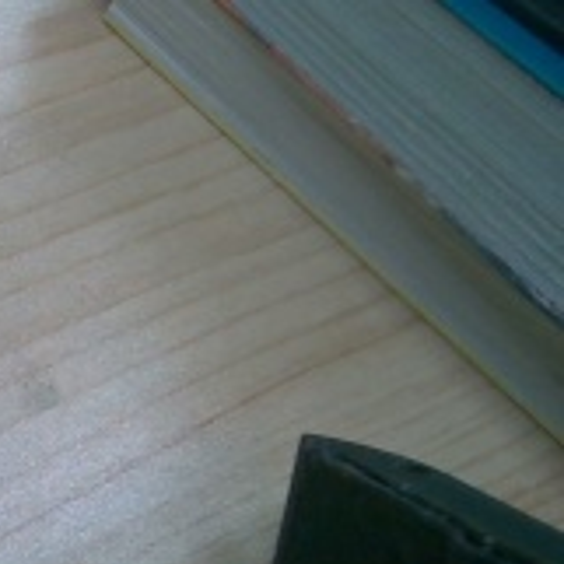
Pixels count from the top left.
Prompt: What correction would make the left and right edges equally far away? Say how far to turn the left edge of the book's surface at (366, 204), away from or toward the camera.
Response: Turn it 43 degrees toward the camera

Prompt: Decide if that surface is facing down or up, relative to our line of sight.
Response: Down

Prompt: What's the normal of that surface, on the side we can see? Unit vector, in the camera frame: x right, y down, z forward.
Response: x=-0.68, y=0.42, z=-0.60

